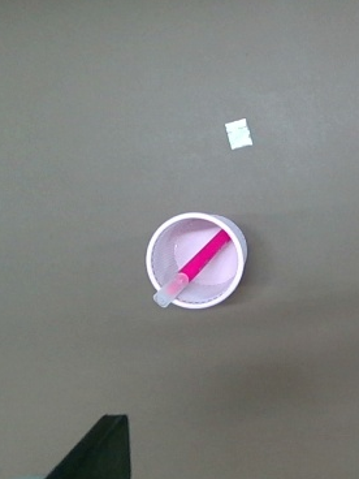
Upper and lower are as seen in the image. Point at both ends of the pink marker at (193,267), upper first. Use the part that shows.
(227,232) and (158,304)

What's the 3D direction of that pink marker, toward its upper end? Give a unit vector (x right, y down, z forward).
(0.62, -0.62, 0.48)

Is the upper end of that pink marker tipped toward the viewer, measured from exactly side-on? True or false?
false

